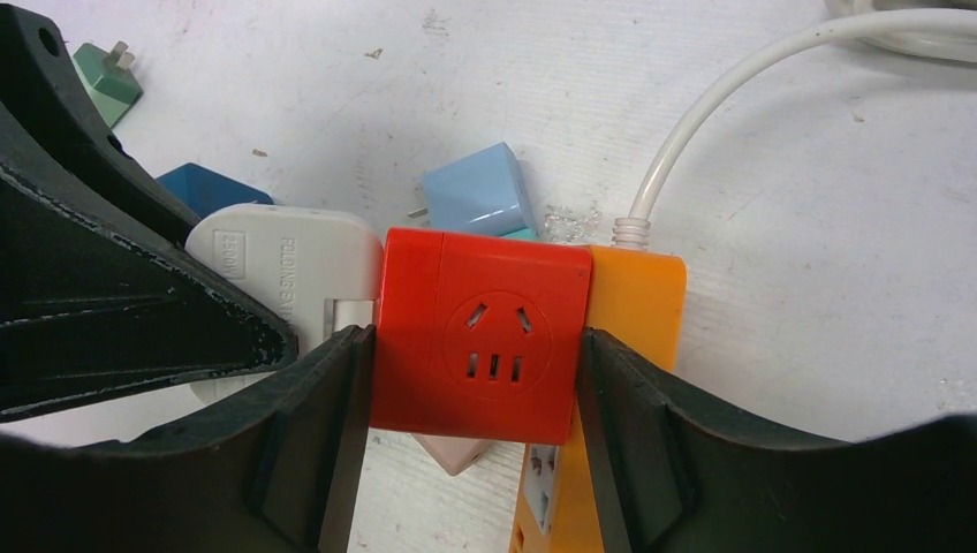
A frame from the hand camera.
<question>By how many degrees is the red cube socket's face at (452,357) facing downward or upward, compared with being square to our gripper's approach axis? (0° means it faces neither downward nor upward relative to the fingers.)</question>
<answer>45 deg upward</answer>
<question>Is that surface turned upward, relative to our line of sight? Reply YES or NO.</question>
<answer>NO</answer>
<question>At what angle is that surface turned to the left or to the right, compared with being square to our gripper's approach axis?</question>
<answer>6 deg to the right</answer>
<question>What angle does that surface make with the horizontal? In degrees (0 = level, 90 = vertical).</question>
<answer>27 deg</answer>
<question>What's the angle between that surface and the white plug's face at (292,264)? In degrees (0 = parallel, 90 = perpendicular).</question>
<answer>14 deg</answer>
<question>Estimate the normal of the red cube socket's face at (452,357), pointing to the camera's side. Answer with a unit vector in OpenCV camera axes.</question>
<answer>[0.09, 0.08, -0.99]</answer>
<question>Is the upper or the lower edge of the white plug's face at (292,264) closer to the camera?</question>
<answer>The upper edge</answer>
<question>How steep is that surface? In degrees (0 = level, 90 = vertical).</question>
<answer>41 deg</answer>
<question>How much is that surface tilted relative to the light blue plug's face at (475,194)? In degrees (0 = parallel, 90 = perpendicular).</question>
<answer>42 deg</answer>
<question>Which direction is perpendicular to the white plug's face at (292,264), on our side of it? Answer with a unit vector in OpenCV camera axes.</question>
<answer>[0.25, 0.26, -0.93]</answer>
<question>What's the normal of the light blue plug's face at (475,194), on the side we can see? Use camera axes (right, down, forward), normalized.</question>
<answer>[-0.33, -0.17, -0.93]</answer>
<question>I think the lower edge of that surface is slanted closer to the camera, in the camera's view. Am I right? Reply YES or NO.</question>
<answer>YES</answer>
